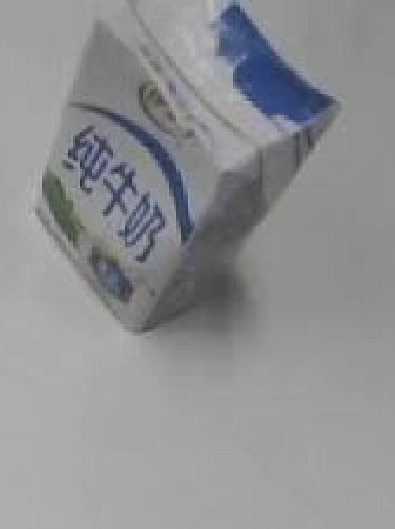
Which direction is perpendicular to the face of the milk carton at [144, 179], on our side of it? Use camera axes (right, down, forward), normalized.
[-0.74, 0.42, -0.53]
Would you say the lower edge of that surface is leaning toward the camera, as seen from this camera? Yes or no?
No
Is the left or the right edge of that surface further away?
The left edge
